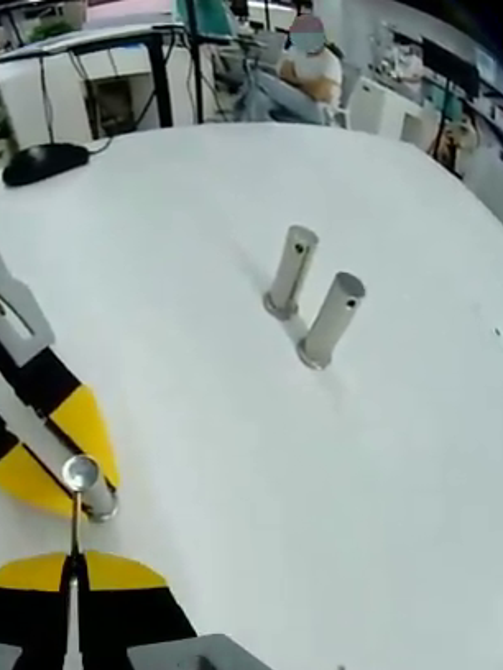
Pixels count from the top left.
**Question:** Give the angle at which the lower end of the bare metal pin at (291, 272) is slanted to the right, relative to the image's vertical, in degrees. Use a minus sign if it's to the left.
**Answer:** -20

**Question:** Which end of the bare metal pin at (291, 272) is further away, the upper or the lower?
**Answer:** lower

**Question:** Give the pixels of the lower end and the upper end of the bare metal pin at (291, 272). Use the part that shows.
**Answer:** (274, 316) and (306, 228)

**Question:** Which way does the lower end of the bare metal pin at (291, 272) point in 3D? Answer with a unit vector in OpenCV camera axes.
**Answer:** [-0.25, 0.60, 0.76]

